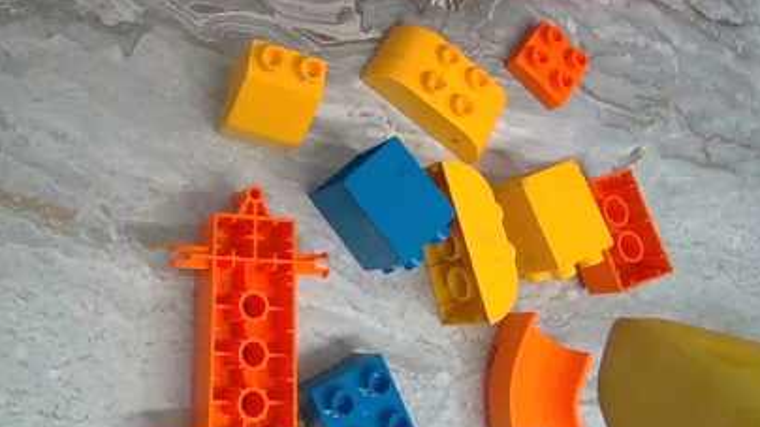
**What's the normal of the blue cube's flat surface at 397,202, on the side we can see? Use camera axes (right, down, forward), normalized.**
[0.47, -0.15, -0.87]

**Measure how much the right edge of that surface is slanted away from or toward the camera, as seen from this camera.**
29 degrees away

